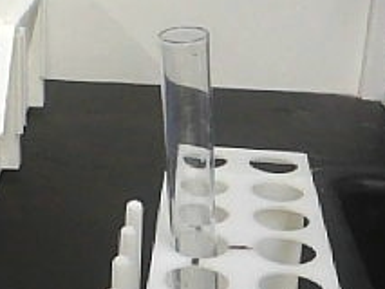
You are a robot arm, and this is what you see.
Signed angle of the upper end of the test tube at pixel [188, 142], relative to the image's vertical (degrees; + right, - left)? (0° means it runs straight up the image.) -3
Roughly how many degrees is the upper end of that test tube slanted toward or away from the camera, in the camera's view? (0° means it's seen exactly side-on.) 39 degrees toward the camera
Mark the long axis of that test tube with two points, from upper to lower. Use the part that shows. [181, 27] and [194, 258]
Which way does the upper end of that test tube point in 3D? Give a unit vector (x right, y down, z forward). [-0.04, -0.78, -0.62]
